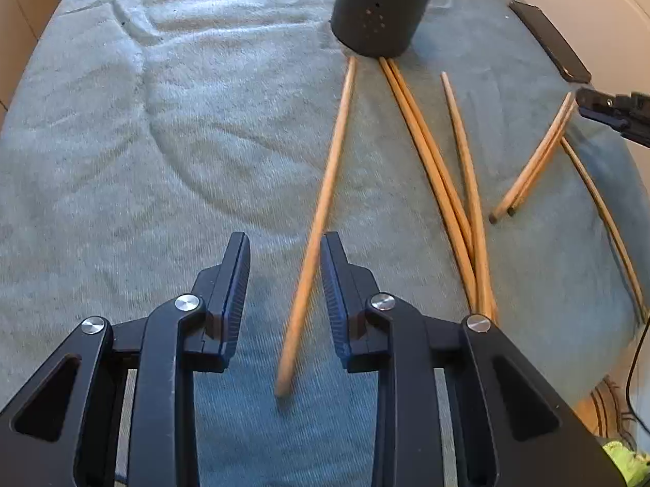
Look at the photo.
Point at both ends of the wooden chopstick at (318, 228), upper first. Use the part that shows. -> (352, 56) and (275, 396)
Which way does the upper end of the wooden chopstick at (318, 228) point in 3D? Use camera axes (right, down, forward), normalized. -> x=0.20, y=-0.94, z=0.29
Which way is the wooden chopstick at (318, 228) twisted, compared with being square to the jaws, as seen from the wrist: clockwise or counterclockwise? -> CW
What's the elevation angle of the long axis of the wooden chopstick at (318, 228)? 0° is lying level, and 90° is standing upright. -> 0°
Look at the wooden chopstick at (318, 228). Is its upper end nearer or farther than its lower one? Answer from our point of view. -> Farther
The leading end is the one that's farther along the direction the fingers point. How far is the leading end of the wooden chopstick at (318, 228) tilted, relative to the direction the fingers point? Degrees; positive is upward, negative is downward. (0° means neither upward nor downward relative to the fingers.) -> 44
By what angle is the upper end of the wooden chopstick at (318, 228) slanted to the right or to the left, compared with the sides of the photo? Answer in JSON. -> {"direction": "right", "degrees": 13}
